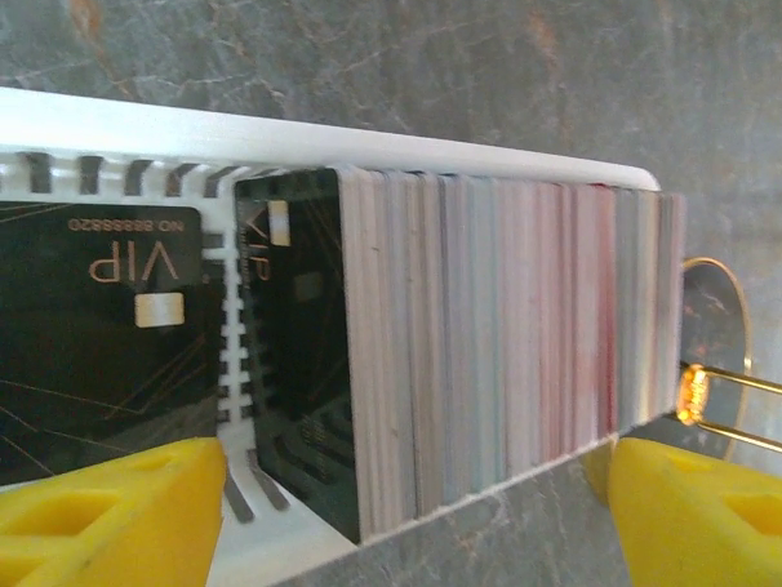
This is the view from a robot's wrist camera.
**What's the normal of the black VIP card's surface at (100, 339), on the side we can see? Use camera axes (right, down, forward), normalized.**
[0.54, 0.12, -0.83]

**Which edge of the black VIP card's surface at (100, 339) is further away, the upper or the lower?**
Lower.

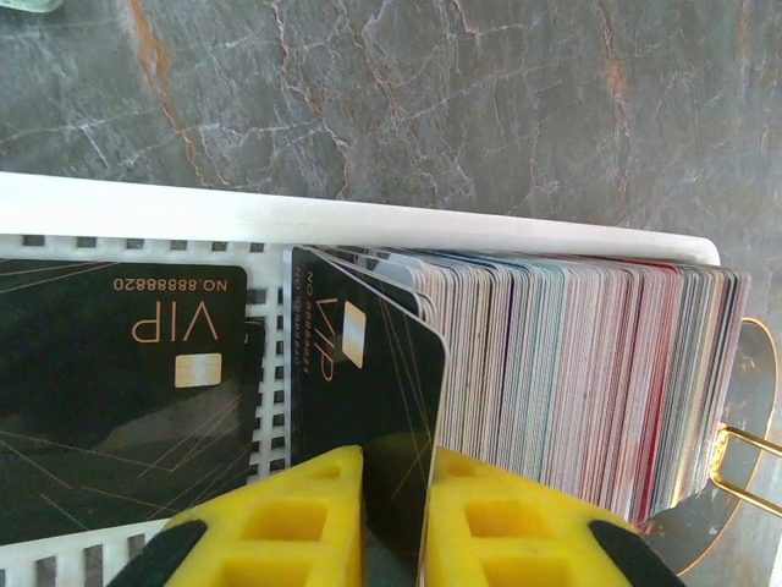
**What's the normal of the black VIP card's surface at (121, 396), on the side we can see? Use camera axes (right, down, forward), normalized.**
[0.50, 0.21, -0.84]

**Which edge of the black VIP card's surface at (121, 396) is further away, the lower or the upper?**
Lower.

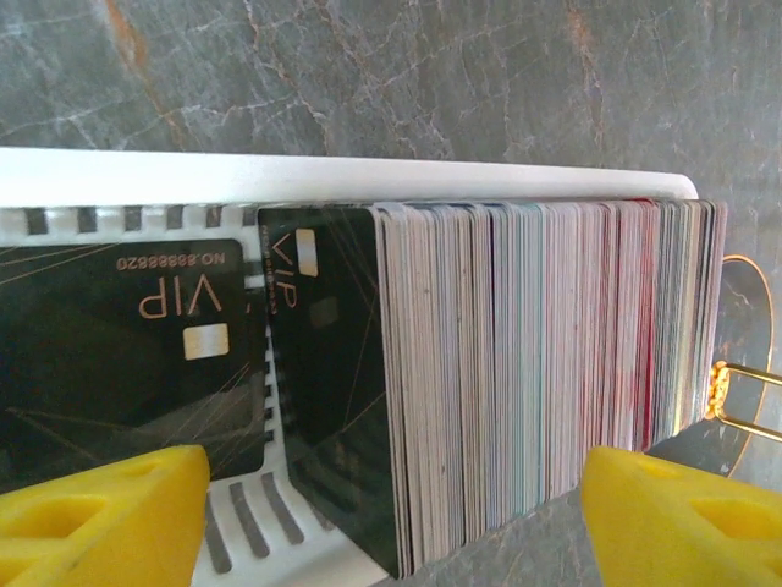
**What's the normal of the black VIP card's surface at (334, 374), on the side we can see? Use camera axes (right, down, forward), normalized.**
[-0.78, 0.19, -0.60]

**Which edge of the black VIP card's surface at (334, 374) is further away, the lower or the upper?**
Lower.

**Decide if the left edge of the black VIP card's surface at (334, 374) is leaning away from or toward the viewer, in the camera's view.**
Away.

